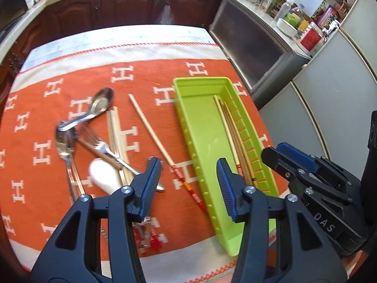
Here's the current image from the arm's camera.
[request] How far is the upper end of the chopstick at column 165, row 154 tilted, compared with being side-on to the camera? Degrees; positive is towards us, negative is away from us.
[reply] -10
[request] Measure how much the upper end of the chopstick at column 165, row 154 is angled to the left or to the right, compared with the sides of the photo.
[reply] 33 deg left
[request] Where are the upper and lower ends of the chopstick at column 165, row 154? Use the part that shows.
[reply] column 129, row 93 and column 206, row 211
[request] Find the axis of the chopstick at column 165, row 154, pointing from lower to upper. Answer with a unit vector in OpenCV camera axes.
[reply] [-0.56, -0.82, 0.13]
